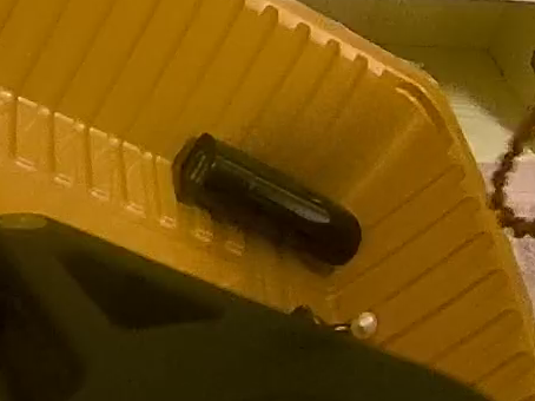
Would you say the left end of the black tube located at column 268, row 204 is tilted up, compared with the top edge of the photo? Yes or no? Yes
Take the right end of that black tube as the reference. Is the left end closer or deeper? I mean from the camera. Closer
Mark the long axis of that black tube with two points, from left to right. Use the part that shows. column 177, row 155 and column 357, row 253
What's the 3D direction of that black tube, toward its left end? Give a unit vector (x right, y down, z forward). [-0.81, -0.43, -0.40]
